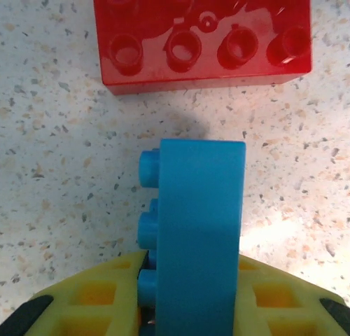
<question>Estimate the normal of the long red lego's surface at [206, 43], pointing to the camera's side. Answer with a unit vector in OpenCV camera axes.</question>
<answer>x=0.07, y=0.15, z=-0.99</answer>
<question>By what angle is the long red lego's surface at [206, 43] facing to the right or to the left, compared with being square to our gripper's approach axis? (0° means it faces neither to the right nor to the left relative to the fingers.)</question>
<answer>right by 7°</answer>
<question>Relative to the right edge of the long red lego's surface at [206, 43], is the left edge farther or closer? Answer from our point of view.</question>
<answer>closer</answer>
